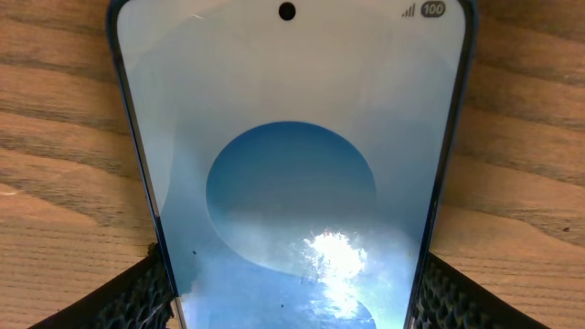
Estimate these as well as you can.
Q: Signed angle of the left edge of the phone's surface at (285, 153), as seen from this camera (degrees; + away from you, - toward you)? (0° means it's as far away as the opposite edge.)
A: 4
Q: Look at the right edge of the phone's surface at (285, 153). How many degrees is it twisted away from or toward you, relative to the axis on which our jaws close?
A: 2 deg toward
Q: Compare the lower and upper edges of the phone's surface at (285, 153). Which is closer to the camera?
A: upper
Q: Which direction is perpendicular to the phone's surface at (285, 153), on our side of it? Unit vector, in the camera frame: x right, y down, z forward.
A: (-0.04, 0.40, -0.91)
